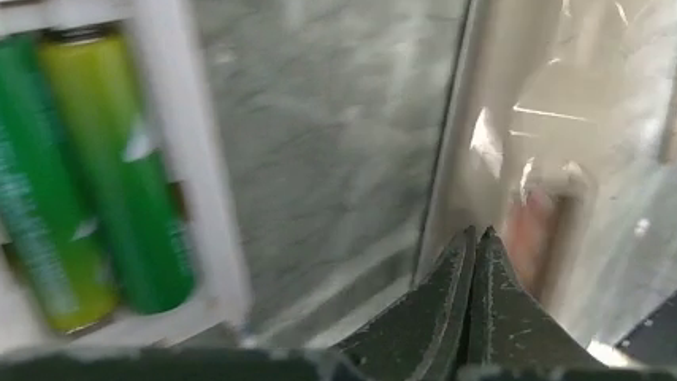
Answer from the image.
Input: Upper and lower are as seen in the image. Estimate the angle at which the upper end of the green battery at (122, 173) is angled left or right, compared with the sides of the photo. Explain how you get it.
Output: Ends: upper (74, 27); lower (167, 310)
Result: Left by 18°
